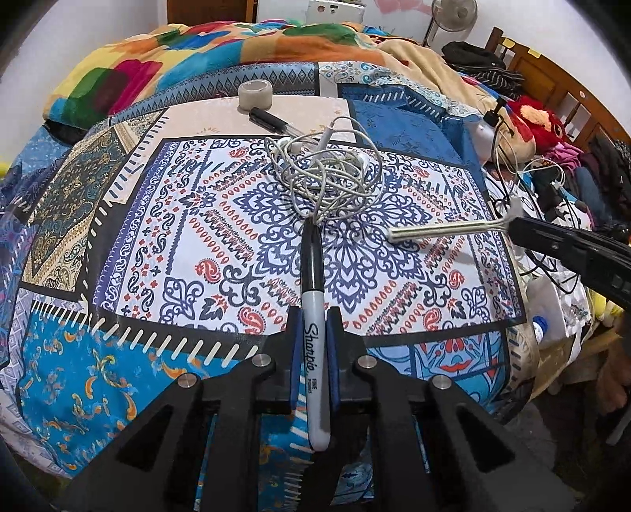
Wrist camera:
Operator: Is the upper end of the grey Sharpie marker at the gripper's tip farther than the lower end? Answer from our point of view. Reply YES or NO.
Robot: YES
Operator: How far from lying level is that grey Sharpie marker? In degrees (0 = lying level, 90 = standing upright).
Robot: 1 degree
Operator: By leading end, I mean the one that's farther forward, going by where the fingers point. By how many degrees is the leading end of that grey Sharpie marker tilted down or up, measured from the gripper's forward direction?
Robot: up by 45 degrees
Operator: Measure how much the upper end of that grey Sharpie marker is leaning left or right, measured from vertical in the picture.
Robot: left by 2 degrees
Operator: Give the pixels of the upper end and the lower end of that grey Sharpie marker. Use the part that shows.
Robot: (310, 217) and (319, 451)
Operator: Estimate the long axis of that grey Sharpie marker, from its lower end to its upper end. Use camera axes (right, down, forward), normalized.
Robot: [-0.04, -0.87, 0.48]
